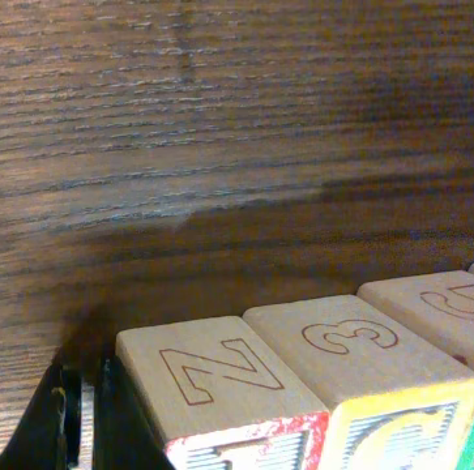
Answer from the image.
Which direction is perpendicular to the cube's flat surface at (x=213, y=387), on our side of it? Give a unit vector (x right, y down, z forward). x=0.15, y=-0.89, z=-0.44
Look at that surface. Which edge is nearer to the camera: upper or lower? the lower edge
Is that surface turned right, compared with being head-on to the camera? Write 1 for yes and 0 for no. 1
